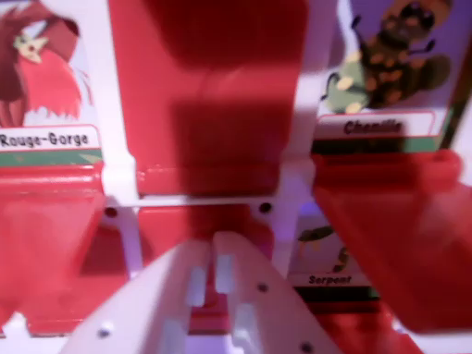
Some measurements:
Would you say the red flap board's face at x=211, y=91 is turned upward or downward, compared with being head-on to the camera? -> Down
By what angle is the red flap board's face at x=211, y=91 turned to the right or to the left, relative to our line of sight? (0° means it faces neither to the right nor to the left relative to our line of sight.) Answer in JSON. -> {"direction": "right", "degrees": 3}
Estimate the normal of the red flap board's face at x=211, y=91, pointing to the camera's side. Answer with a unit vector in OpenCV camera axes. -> (0.12, 0.44, -0.89)
